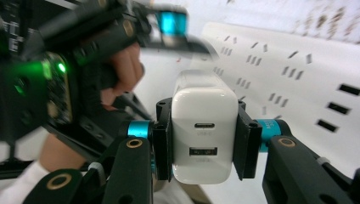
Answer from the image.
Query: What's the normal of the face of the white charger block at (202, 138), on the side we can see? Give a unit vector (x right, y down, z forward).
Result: [0.00, 0.29, -0.96]
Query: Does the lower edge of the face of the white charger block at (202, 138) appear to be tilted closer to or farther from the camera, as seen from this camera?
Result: farther from the camera
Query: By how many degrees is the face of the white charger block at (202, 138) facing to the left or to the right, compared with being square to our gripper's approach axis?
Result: 0 deg
